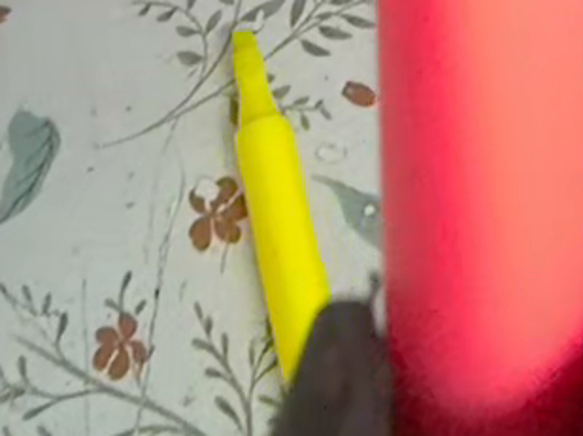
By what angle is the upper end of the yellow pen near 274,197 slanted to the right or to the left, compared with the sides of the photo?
left by 12°
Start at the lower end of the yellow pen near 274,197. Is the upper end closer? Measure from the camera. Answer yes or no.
no
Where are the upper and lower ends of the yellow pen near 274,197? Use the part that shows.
241,31 and 311,375
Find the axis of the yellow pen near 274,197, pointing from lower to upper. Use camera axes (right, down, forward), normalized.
x=-0.26, y=-0.94, z=0.24
